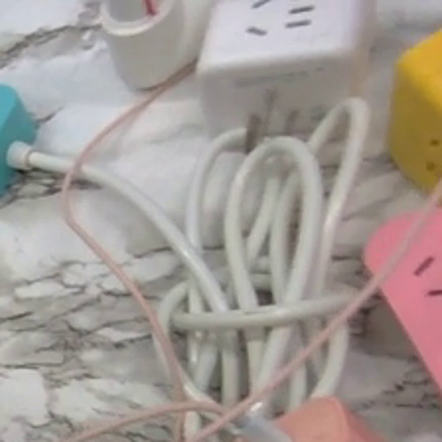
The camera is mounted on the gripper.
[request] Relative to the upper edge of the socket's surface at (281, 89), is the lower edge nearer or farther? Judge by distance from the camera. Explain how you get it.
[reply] Normal (right, down, forward): x=-0.12, y=0.82, z=-0.56
Result: farther
